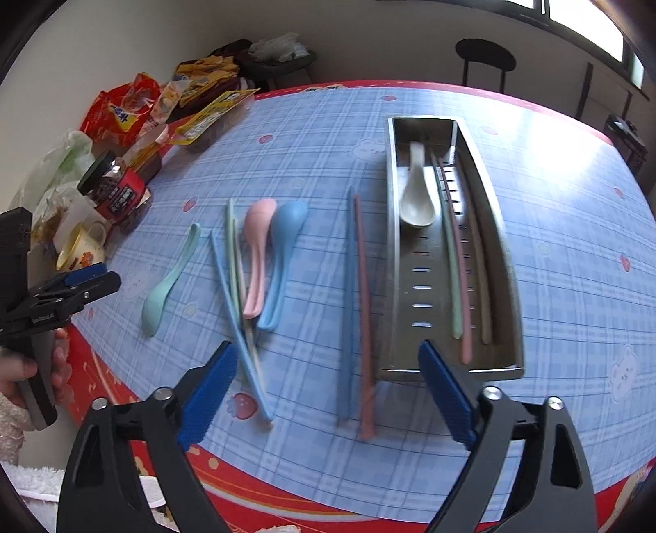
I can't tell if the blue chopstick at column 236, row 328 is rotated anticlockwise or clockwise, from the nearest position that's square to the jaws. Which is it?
anticlockwise

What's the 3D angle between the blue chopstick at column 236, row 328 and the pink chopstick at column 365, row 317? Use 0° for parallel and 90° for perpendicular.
26°

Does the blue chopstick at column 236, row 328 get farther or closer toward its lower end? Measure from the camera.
closer

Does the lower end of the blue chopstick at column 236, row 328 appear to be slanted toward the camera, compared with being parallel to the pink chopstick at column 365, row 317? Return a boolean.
true

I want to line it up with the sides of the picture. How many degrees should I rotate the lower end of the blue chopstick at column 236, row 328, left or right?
turn it left by 17°

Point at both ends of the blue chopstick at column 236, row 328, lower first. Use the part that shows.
column 271, row 424 and column 212, row 229

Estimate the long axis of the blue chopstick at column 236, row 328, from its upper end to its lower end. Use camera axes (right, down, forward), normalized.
[0.43, 0.75, -0.51]

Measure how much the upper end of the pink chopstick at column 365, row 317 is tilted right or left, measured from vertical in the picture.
left by 2°

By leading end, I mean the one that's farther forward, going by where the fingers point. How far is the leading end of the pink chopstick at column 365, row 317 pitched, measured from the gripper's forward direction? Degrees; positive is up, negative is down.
48

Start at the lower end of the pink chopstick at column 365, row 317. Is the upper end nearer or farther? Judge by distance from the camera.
farther

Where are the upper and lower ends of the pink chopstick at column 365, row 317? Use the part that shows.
column 356, row 194 and column 367, row 440

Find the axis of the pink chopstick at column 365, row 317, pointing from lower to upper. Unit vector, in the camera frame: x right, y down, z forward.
[0.01, -0.88, 0.47]

